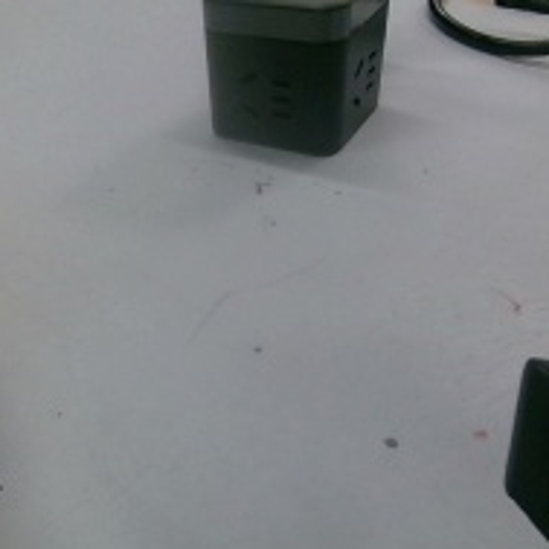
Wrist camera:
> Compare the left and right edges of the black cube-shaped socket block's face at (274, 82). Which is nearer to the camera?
The right edge.
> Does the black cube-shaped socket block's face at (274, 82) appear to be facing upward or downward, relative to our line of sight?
Downward.
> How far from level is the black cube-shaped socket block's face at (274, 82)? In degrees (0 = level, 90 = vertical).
89°.
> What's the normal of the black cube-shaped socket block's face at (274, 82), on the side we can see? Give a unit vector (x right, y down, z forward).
(-0.42, 0.57, -0.71)
